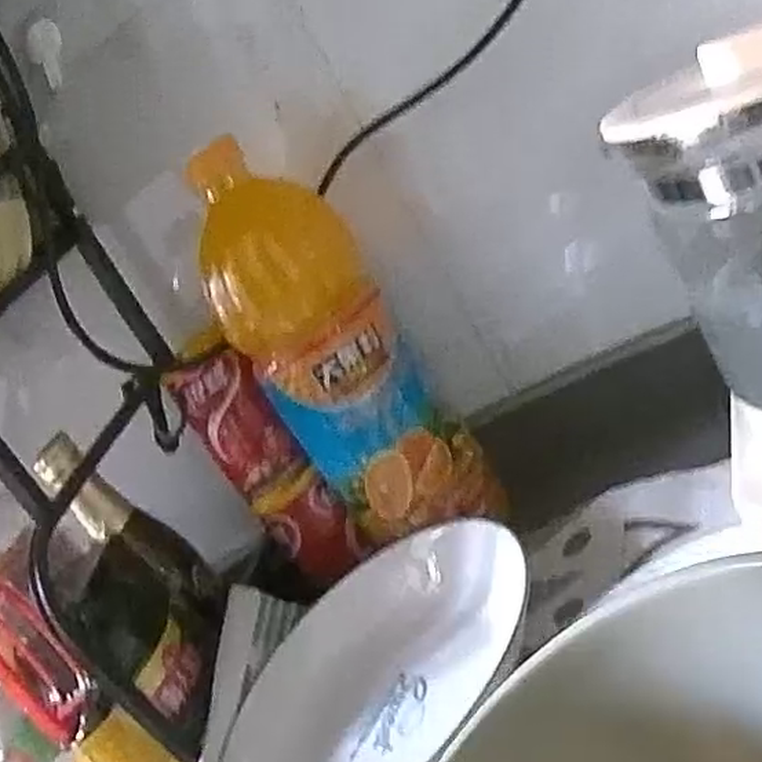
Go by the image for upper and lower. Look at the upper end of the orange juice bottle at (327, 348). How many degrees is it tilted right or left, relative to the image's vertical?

Left by 31 deg

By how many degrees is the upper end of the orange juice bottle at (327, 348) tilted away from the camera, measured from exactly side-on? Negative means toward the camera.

-7

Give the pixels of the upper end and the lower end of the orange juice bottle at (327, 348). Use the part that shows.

(212, 141) and (458, 552)

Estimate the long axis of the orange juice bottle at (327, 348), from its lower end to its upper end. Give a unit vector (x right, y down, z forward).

[-0.55, -0.82, -0.18]

